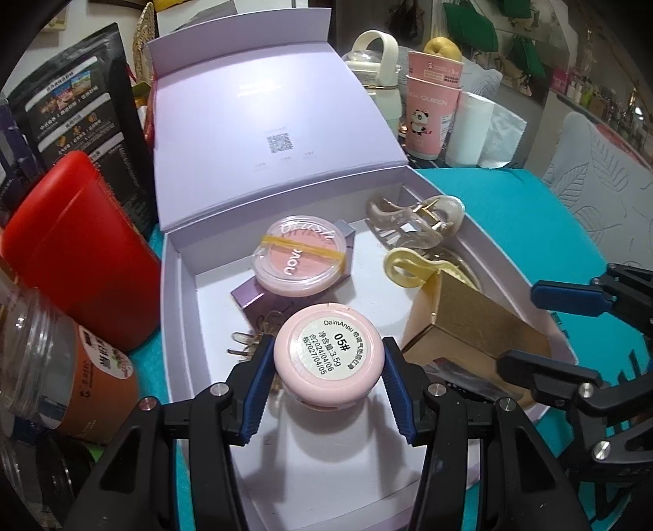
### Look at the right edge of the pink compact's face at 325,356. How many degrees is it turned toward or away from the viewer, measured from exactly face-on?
4° away from the viewer

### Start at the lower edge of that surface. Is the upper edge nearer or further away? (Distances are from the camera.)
further away

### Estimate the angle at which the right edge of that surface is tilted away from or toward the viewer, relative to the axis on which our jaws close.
3° away from the viewer

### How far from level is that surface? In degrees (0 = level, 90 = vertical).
7°

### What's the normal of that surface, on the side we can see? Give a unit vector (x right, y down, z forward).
[0.07, -0.68, -0.73]

